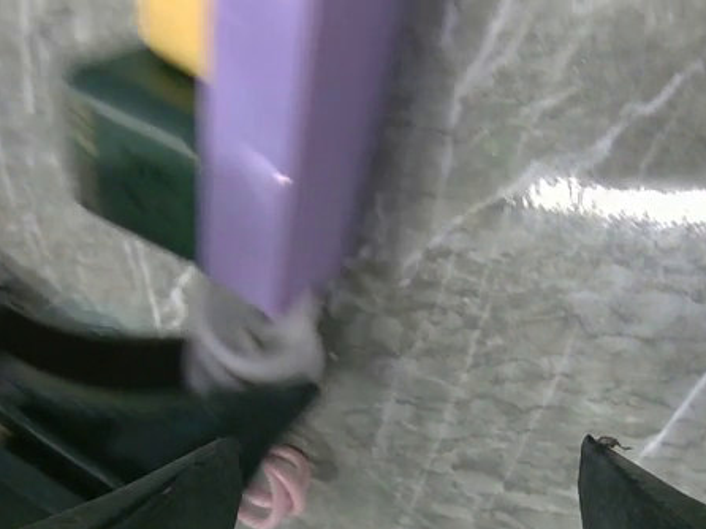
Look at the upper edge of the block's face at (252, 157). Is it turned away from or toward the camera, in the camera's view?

Toward

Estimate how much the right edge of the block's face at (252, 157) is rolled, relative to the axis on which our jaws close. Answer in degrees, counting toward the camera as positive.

24

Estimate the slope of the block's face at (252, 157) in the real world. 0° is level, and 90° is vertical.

10 degrees

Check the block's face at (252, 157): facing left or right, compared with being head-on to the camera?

Left

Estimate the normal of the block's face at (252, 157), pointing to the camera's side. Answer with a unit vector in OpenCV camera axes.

(-0.50, 0.47, -0.73)

